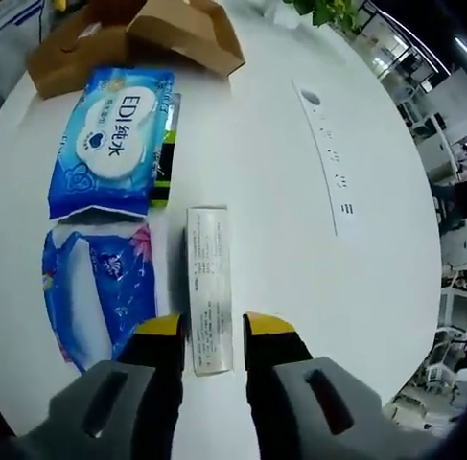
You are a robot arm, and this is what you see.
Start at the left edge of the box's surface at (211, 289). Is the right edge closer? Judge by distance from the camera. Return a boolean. False
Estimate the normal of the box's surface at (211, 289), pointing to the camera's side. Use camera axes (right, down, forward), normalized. x=0.41, y=-0.18, z=-0.89
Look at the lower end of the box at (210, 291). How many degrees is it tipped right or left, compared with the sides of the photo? Right by 3 deg
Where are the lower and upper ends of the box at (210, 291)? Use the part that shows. (215, 374) and (205, 207)
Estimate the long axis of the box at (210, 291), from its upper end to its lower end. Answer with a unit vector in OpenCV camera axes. x=0.07, y=0.98, z=-0.17
